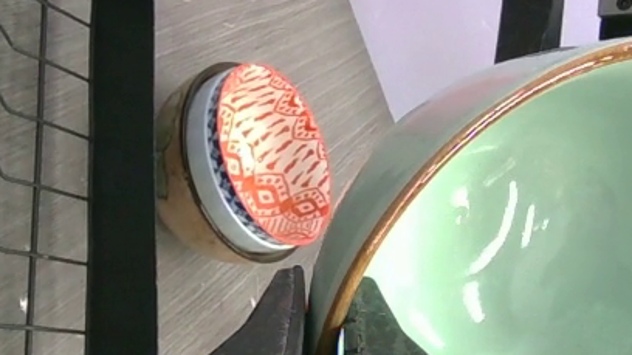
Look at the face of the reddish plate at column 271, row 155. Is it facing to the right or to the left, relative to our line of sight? To the right.
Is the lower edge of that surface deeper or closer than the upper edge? Closer.
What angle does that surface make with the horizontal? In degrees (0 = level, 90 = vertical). 2 deg.
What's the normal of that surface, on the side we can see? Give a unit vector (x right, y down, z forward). [0.81, -0.28, -0.51]
